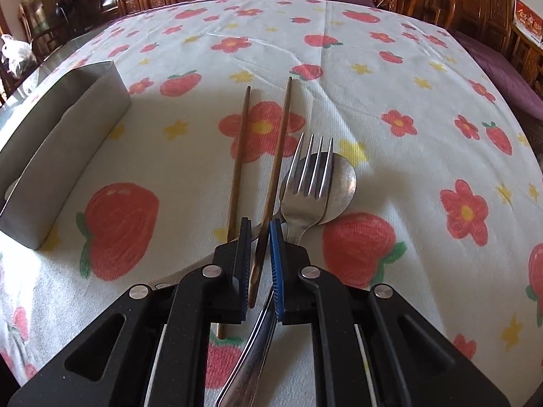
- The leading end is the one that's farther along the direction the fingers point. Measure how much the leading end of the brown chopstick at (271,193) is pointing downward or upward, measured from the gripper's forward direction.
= upward by 37°
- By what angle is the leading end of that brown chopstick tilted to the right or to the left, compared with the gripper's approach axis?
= to the right by 13°
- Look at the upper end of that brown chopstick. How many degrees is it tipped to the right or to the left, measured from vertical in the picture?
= to the right by 10°
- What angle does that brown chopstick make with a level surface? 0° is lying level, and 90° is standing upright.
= 2°
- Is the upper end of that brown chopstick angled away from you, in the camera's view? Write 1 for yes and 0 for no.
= 1
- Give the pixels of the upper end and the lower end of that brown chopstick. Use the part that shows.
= (291,77) and (249,307)
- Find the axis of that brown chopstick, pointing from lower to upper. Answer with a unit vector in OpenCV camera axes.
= (0.15, -0.86, 0.49)
